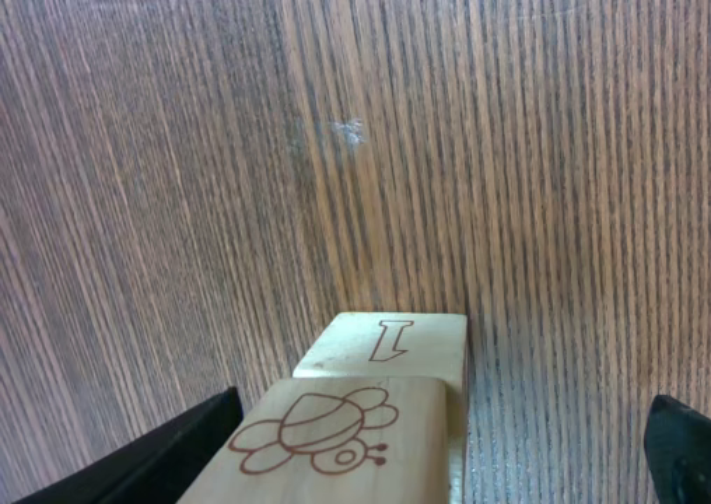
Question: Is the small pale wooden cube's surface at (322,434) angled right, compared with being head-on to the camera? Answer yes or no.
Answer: no

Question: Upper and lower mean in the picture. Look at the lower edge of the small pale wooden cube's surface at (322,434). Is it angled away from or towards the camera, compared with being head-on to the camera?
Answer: towards

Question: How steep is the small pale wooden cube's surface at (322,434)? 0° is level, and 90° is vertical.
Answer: 88°

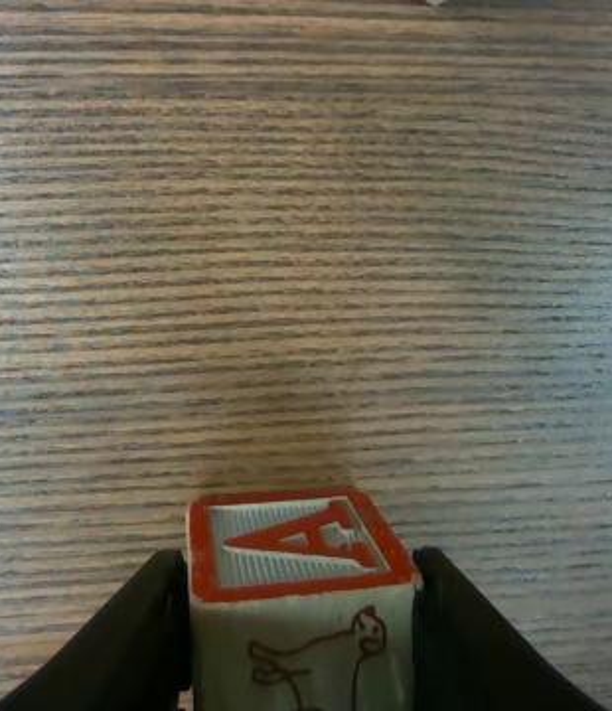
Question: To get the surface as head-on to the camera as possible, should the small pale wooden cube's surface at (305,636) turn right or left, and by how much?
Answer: turn it 8° left

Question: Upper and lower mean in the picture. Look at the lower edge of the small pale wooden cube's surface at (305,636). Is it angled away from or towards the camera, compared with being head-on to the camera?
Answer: away

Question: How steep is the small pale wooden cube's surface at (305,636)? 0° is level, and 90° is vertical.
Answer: 8°

